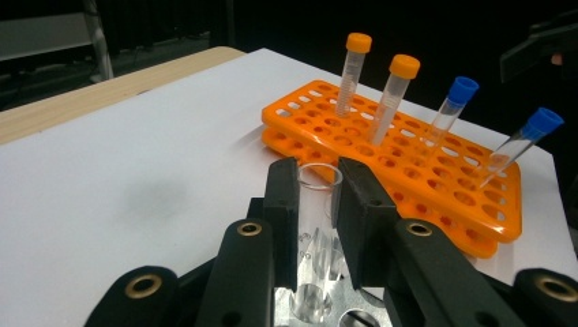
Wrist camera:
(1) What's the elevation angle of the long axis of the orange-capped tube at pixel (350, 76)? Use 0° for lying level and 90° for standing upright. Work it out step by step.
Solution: Ends: upper (361, 33); lower (340, 116)
Axis, lower to upper (right, down, forward): [0.09, -0.73, -0.67]
Up: [0.15, -0.76, -0.63]
Result: 86°.
